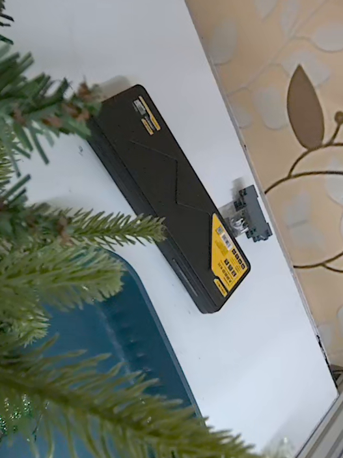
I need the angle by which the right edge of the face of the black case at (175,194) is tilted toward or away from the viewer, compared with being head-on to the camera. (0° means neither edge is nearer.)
Away by 36 deg

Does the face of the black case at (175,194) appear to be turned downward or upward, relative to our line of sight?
Up

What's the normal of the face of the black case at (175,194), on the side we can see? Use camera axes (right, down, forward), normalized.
[0.55, -0.22, -0.80]

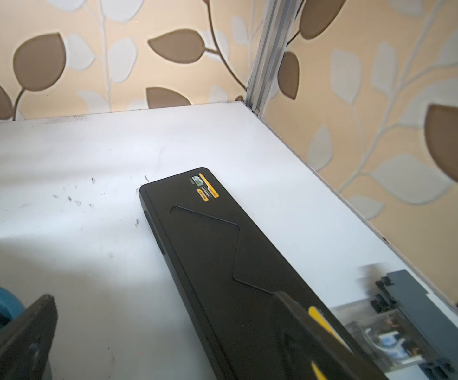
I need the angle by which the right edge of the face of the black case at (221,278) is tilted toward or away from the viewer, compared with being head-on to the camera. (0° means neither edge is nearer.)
Away by 14 deg

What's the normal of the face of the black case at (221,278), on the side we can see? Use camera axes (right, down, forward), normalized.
[0.21, -0.72, -0.66]

